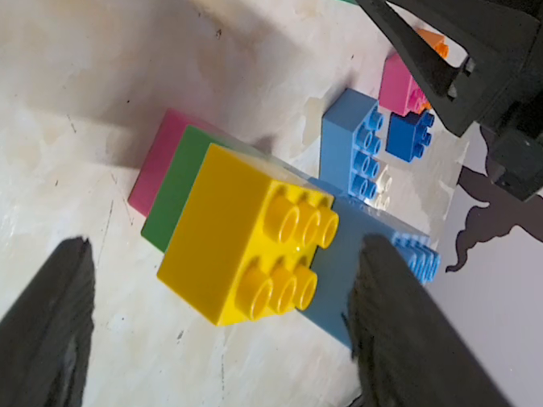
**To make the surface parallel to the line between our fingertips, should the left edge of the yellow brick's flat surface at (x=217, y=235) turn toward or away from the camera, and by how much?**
turn it 24 deg toward the camera

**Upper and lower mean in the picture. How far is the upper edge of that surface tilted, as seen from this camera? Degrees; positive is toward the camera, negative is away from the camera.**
4

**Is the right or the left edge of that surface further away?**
left

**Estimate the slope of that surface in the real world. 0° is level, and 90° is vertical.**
84 deg

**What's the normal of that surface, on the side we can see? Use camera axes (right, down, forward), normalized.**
x=-0.32, y=0.03, z=-0.95

